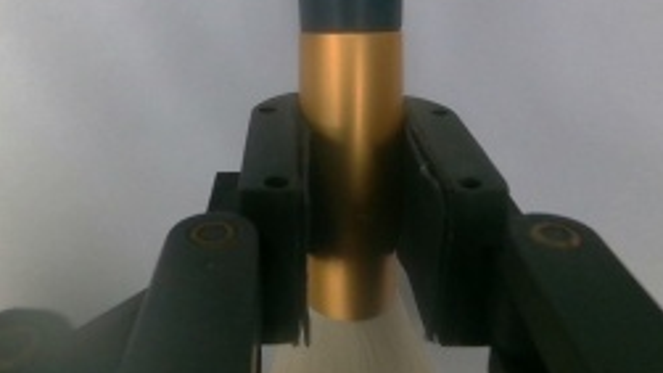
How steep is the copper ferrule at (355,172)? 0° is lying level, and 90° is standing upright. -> 11 deg
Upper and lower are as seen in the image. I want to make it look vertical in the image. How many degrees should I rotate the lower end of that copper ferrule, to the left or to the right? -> turn it to the right by 2 deg
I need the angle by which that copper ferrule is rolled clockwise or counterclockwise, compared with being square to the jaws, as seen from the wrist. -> 0 deg
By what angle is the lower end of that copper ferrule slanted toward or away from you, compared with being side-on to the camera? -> away from me by 24 deg
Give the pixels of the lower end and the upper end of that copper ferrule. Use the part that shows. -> (350,319) and (359,32)
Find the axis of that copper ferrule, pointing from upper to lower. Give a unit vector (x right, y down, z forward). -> x=-0.02, y=0.91, z=0.41
